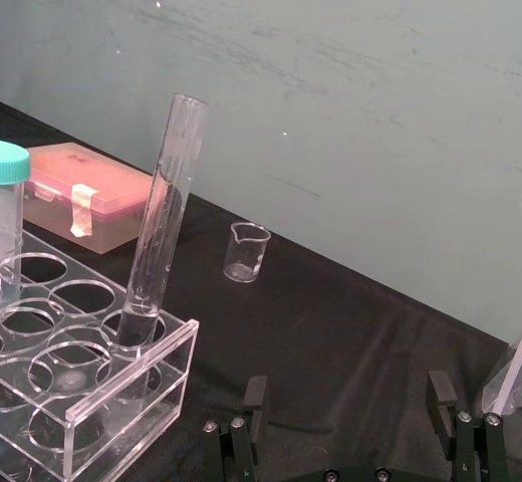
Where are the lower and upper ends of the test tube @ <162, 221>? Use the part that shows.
<133, 347> and <192, 97>
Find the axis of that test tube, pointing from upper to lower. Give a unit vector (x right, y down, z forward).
(-0.29, 0.90, 0.33)
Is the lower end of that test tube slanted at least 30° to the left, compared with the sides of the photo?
no
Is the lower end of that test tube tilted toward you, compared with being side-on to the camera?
no
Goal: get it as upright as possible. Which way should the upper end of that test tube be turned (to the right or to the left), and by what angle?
turn it left by 4°
